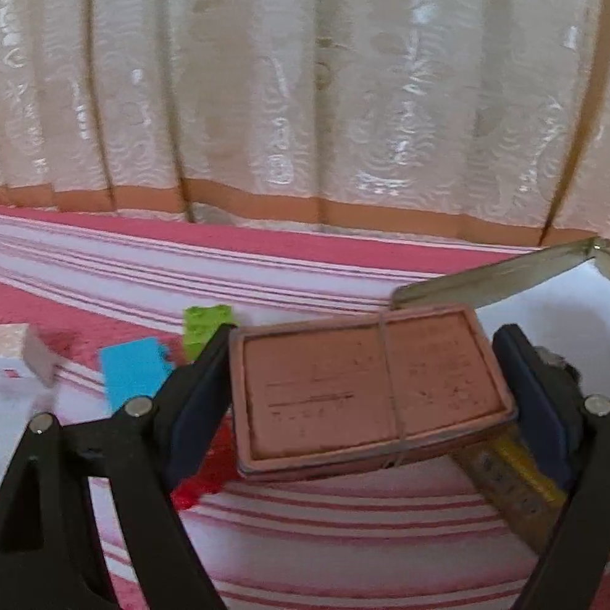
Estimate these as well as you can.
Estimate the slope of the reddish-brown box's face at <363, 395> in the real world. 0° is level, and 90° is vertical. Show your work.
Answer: Normal (right, down, forward): (-0.01, -0.53, -0.85)
Up: (0.04, -0.78, -0.63)
Result: 20°.
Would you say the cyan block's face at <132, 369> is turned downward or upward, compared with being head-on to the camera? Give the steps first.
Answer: Normal (right, down, forward): (0.05, -0.78, -0.63)
Result: Up.
